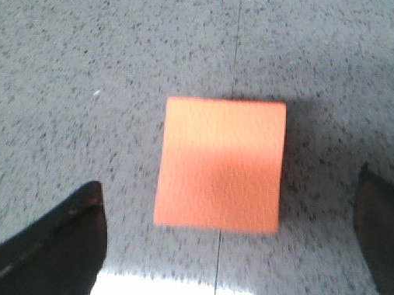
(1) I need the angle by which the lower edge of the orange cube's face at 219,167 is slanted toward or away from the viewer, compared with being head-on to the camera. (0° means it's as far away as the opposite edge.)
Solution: toward by 6 deg
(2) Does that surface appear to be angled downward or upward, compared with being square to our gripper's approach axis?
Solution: up
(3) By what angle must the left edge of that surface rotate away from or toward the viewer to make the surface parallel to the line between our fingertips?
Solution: turn it toward the viewer by 5 deg
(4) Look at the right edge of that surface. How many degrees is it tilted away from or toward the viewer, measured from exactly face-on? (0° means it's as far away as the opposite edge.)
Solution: toward by 6 deg
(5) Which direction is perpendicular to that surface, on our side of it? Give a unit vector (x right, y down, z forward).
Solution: [-0.17, -0.15, -0.97]
